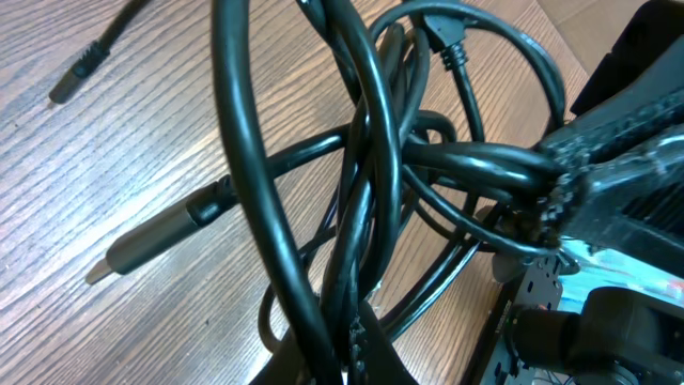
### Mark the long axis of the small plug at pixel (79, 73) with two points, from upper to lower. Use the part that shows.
(103, 46) and (54, 102)

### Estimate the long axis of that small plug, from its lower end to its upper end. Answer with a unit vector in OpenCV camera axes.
(0.34, -0.85, 0.39)

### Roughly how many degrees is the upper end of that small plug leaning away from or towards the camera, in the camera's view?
19° away

